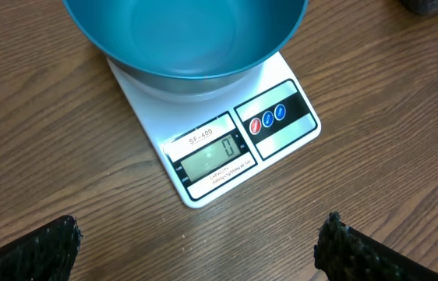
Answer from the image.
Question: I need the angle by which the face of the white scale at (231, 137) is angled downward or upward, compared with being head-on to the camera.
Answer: Up by 9°

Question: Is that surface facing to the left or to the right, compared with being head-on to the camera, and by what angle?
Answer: Right by 15°

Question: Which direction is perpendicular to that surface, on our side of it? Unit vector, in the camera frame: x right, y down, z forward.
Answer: x=0.22, y=-0.13, z=-0.97

